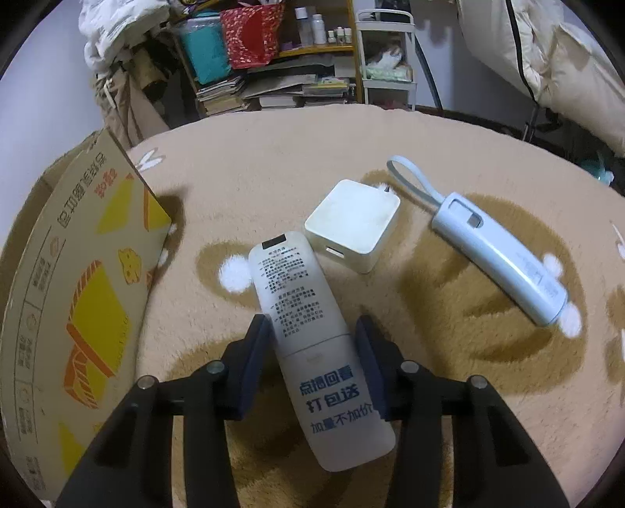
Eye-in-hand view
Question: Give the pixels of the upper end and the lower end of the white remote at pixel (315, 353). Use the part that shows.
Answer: (276, 235) and (358, 466)

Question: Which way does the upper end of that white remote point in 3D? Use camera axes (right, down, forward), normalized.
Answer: [-0.32, -0.79, 0.53]

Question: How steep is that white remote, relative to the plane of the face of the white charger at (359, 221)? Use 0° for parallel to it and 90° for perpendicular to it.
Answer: 0 deg.

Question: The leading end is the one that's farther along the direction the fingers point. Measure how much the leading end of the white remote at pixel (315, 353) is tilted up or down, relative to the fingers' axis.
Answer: 42 deg up.

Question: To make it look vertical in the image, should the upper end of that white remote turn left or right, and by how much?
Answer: Turn it 20 deg right.

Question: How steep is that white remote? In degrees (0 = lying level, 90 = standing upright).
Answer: 1 deg.

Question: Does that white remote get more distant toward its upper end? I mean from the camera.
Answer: Yep.

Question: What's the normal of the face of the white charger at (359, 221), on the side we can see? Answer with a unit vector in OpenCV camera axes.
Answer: [-0.15, -0.51, -0.85]

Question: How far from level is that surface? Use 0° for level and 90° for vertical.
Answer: 2 deg.

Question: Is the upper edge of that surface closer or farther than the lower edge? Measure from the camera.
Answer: Farther.

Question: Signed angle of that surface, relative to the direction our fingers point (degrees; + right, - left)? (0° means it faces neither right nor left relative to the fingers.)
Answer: -13

